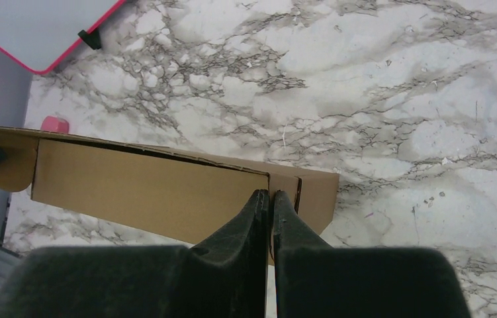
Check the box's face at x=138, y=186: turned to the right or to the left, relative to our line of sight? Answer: To the left
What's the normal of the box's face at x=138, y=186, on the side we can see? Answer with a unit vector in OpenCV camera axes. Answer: x=-0.44, y=-0.03, z=-0.90
